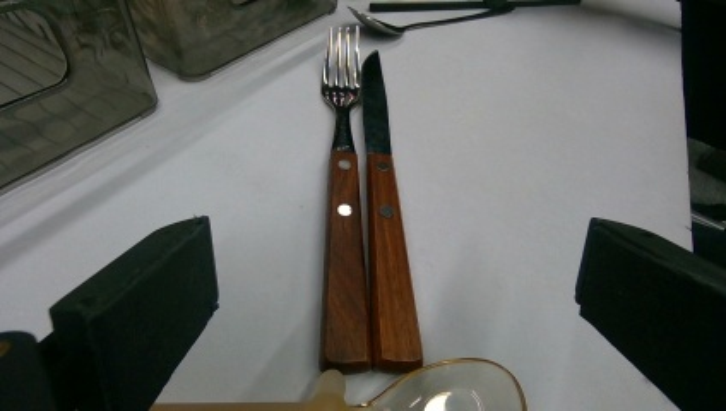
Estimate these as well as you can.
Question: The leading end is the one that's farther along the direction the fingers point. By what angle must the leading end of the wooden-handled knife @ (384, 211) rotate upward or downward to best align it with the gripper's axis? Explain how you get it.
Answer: Ends: upper (369, 52); lower (398, 372)
Axis, lower to upper (right, down, forward): x=-0.03, y=-0.74, z=0.68
Fingers: x=0.00, y=-0.30, z=0.95
Result: turn it down by 30°

